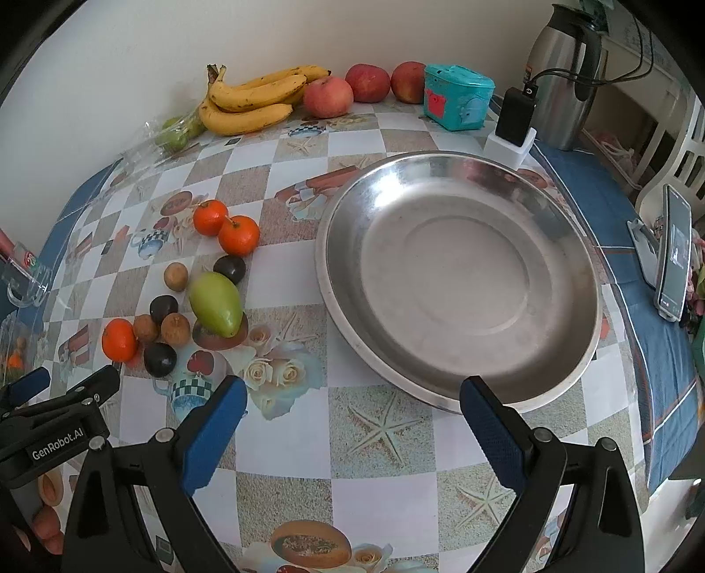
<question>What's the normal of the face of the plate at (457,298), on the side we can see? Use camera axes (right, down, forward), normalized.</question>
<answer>x=-0.07, y=-0.48, z=-0.87</answer>
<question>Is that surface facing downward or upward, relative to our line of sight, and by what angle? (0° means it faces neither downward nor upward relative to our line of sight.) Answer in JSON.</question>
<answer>{"direction": "up", "degrees": 27}</answer>
